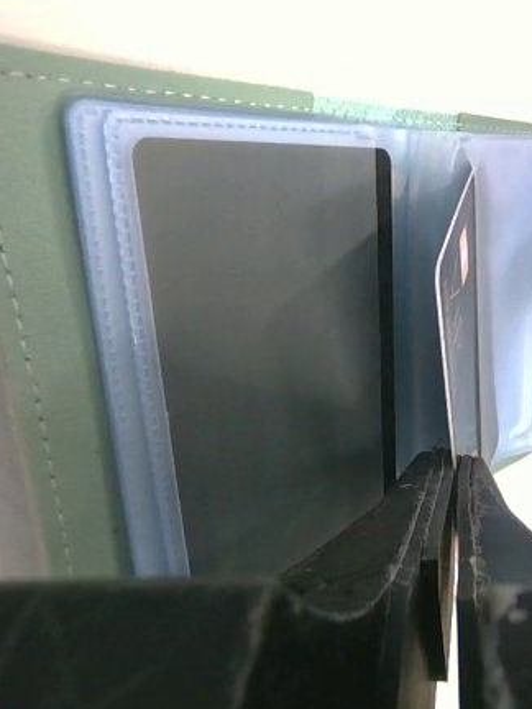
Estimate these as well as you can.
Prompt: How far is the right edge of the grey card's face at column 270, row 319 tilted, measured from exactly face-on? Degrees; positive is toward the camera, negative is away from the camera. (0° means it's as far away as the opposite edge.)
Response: -33

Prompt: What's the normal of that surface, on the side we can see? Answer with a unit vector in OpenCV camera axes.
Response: (0.53, 0.11, -0.84)

